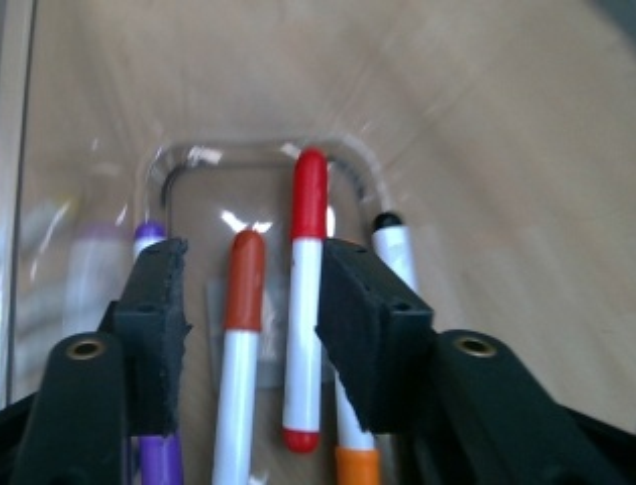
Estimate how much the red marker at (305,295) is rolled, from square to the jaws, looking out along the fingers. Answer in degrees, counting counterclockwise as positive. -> -4
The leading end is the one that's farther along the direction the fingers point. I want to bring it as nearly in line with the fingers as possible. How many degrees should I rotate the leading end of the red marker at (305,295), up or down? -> Turn it down by 60 deg
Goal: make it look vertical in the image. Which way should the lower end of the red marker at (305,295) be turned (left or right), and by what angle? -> Turn it right by 2 deg
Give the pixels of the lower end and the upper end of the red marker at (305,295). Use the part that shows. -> (300,452) and (309,148)
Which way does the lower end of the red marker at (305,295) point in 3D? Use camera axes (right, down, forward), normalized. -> (-0.02, 0.98, -0.22)
